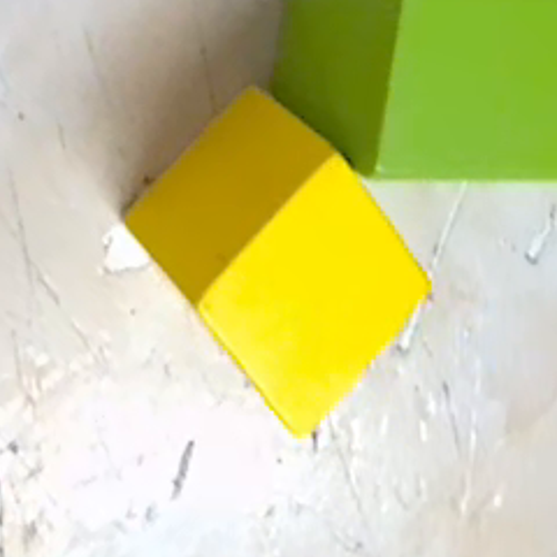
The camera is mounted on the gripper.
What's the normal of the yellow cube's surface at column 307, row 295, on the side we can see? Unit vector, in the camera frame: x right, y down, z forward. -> [0.42, 0.41, -0.81]
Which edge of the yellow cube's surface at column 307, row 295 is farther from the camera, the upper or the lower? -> Lower.
